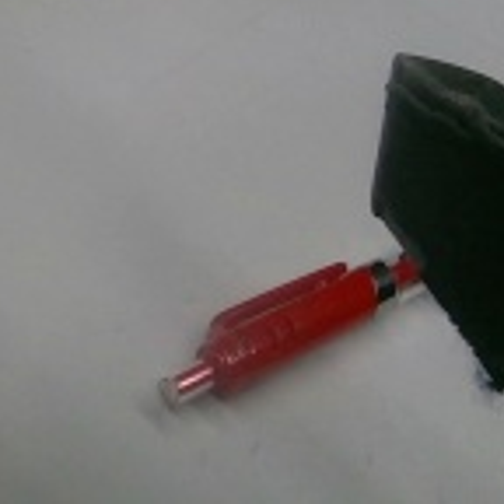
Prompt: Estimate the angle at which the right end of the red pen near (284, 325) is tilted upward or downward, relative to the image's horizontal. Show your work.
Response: Ends: right (410, 258); left (161, 390)
Result: Upward by 28°

